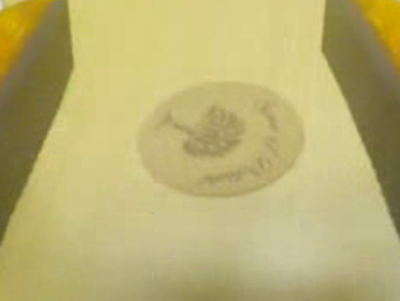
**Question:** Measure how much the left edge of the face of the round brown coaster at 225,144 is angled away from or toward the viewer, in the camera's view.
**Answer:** 7° away

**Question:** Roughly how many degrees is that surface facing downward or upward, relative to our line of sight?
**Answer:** 21° up

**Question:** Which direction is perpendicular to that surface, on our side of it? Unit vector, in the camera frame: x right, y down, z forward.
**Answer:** x=-0.15, y=-0.35, z=-0.92

